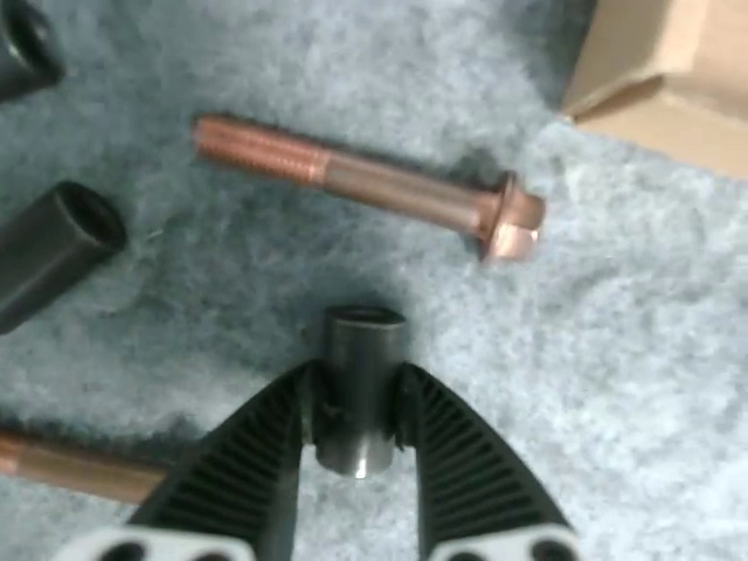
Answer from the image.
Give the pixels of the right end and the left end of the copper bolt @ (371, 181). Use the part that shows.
(539, 232) and (193, 128)
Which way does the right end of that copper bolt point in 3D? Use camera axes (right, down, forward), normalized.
(0.96, 0.29, -0.05)
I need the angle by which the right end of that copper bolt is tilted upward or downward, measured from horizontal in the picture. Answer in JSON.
{"direction": "down", "degrees": 17}
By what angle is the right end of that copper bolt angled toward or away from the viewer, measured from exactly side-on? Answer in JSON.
{"direction": "toward", "degrees": 7}
